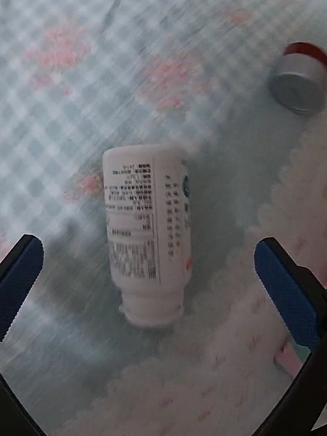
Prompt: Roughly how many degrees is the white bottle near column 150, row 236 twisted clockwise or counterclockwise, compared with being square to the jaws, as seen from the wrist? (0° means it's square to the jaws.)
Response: Counterclockwise by 2 degrees.

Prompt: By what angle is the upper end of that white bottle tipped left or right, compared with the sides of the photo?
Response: Left by 1 degree.

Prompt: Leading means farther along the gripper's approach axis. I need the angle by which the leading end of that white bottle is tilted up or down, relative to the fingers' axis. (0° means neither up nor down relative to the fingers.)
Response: Up by 72 degrees.

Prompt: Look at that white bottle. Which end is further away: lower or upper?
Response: The lower end.

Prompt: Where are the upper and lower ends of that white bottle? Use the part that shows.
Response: column 148, row 145 and column 151, row 327

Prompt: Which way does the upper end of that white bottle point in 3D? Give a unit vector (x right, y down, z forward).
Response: [-0.02, -0.99, -0.14]

